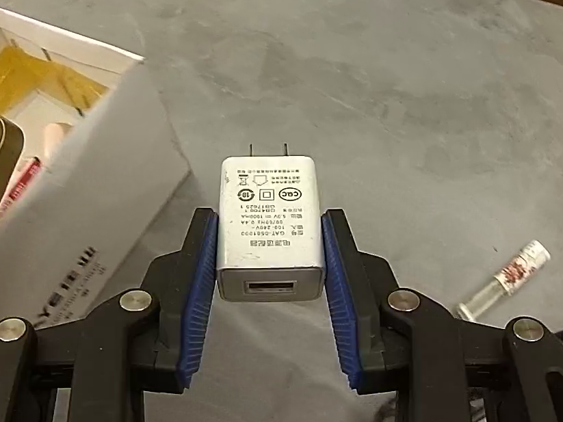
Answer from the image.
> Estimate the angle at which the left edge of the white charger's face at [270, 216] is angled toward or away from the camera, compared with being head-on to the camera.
away by 2 degrees
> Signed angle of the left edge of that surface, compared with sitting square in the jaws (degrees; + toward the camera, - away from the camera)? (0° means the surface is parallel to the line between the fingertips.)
-2
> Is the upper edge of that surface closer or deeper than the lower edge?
deeper
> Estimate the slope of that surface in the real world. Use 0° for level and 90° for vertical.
8 degrees
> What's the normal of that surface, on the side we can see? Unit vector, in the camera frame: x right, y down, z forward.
x=0.00, y=-0.56, z=-0.83
